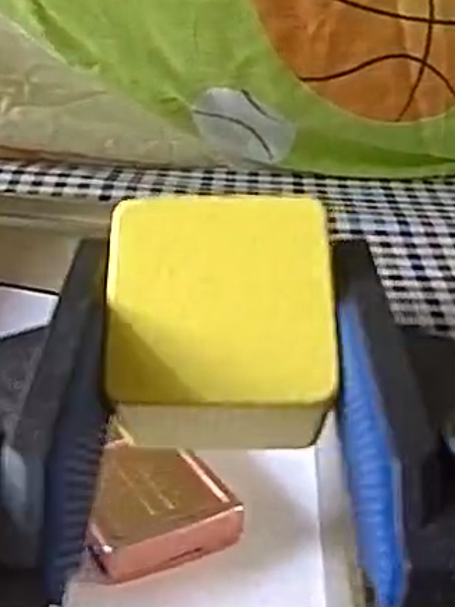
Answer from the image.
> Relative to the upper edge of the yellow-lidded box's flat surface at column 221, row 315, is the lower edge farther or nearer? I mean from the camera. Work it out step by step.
Normal (right, down, forward): (-0.02, -0.30, -0.95)
Result: Nearer.
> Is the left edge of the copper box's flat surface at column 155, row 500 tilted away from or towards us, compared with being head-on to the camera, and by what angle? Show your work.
Normal (right, down, forward): (0.04, -0.85, -0.53)
Result: 0°.
